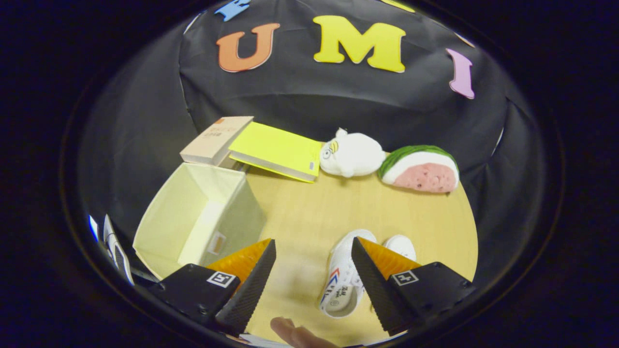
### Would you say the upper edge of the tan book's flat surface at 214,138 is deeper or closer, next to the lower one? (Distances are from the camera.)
Deeper.

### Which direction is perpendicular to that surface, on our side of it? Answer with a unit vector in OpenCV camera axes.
x=0.06, y=-0.67, z=-0.74

